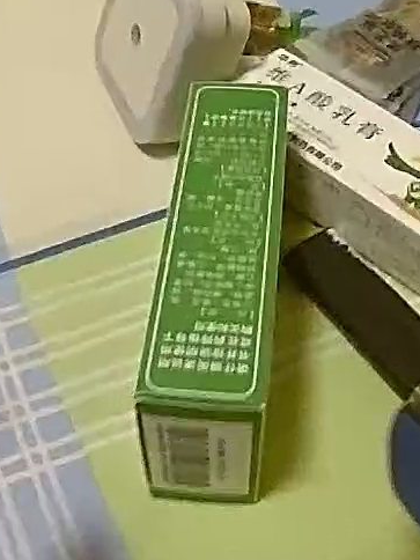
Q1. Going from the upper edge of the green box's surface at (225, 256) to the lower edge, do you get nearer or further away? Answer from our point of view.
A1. nearer

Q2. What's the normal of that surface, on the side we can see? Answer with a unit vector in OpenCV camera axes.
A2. [0.00, -0.62, -0.79]

